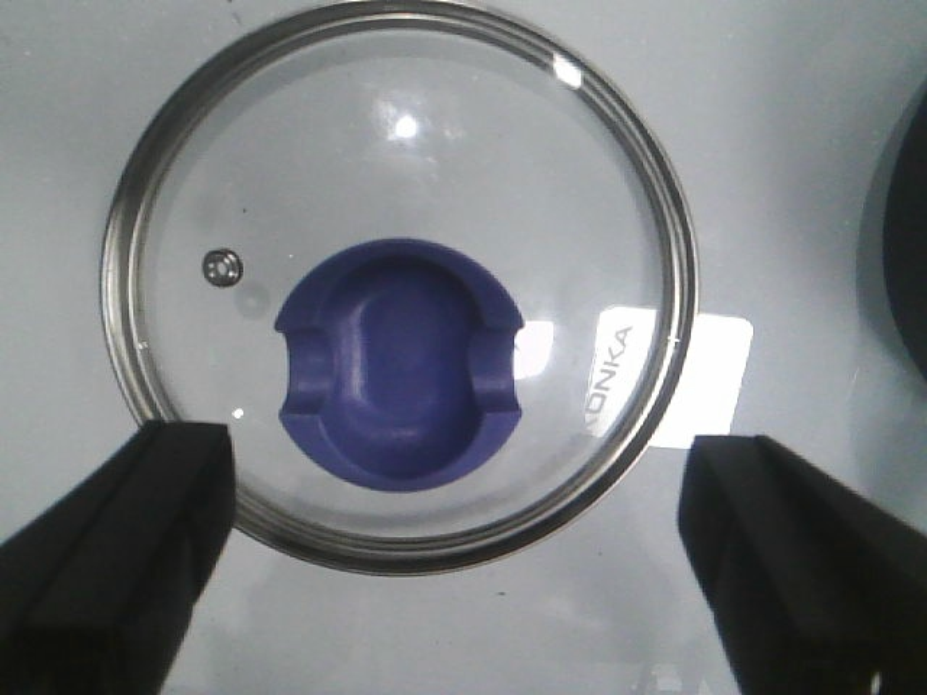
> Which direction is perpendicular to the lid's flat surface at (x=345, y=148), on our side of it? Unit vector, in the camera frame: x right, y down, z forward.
[0.07, 0.29, -0.95]
